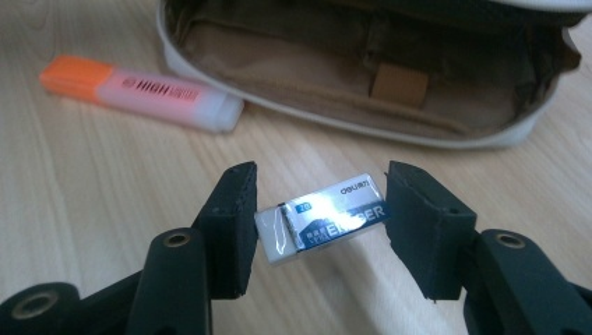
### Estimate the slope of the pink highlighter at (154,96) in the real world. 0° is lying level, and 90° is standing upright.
0 degrees

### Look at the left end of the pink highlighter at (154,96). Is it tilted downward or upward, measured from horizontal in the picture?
up

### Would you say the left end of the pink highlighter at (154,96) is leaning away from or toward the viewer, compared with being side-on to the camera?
away

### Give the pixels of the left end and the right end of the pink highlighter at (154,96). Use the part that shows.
(41,70) and (240,116)

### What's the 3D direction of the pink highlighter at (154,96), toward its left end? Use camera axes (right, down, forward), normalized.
(-0.95, -0.25, 0.17)

